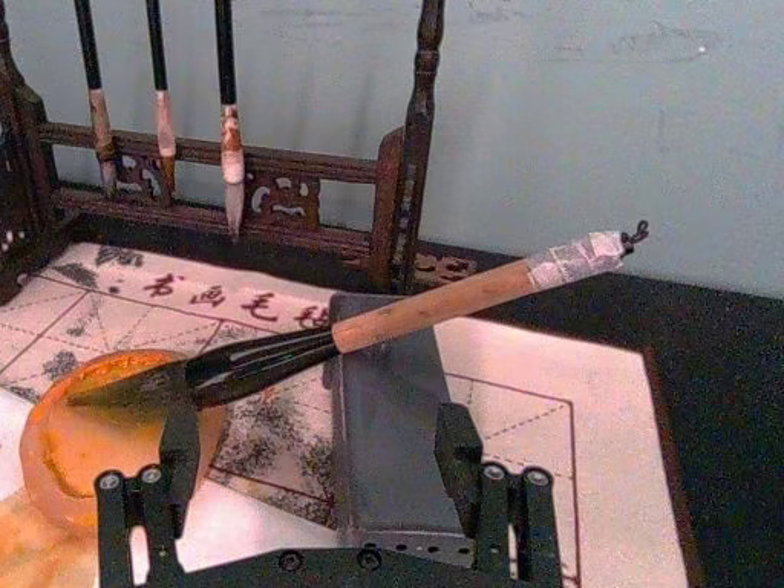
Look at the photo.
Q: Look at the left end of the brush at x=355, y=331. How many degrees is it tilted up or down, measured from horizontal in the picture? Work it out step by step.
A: Ends: left x=72, y=419; right x=652, y=237
Result: down by 17 degrees
